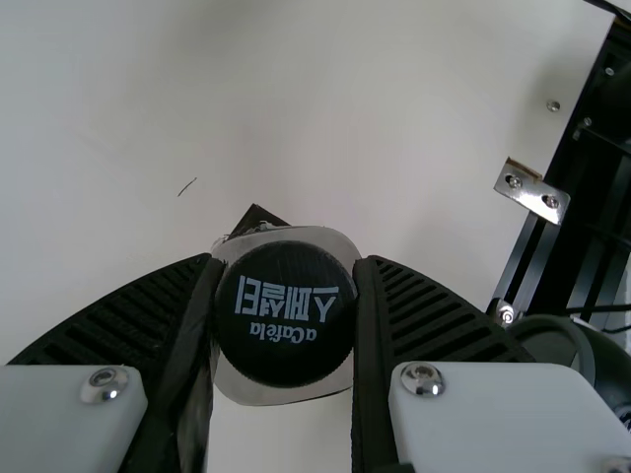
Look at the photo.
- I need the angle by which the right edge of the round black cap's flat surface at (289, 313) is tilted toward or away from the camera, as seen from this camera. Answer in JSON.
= {"direction": "none", "degrees": 0}
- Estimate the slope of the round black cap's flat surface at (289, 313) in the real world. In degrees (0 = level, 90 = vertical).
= 4°
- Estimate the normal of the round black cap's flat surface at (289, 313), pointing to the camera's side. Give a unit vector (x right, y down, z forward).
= [0.07, -0.15, -0.99]
